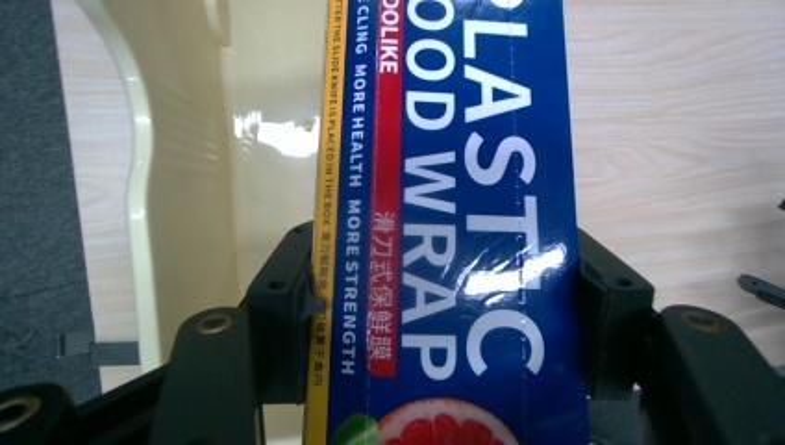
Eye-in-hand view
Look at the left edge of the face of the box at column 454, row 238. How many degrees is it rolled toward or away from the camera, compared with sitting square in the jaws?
toward by 2 degrees

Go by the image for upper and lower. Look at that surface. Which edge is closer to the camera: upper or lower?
lower

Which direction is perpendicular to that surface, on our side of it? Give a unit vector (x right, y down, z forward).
[0.04, -0.21, -0.98]

